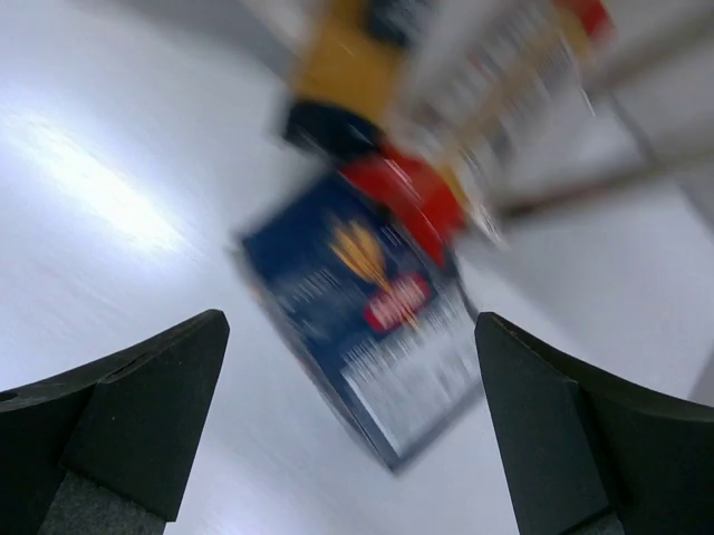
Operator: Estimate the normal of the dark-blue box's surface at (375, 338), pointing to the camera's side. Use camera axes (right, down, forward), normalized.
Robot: x=0.22, y=-0.10, z=-0.97
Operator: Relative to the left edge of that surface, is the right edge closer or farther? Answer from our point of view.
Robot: Farther.
